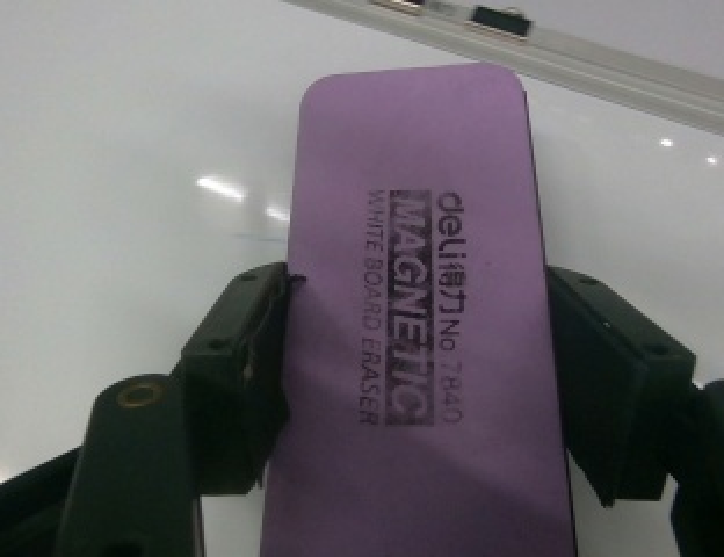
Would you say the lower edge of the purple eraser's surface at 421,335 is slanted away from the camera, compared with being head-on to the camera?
Nope

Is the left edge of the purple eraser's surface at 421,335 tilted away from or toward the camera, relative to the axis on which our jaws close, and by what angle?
7 deg away

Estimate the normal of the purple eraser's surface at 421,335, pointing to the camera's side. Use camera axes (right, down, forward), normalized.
x=-0.12, y=-0.30, z=-0.95

